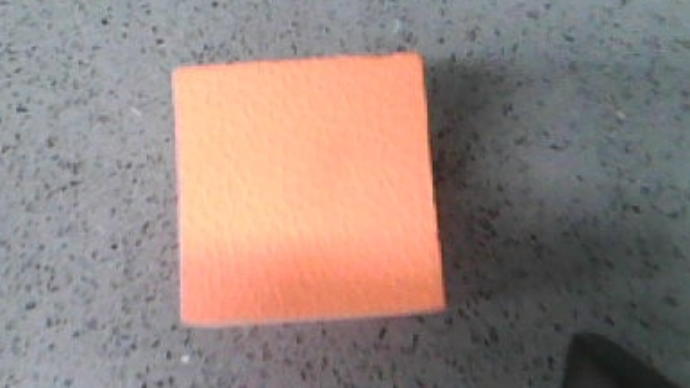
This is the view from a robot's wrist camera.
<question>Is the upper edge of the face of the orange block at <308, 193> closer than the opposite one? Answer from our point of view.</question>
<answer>no</answer>
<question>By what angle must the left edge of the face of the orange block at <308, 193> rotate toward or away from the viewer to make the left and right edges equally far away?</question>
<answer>turn it 1° away from the viewer</answer>
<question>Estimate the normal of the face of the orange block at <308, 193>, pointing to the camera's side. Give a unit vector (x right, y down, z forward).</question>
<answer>(0.06, -0.20, -0.98)</answer>
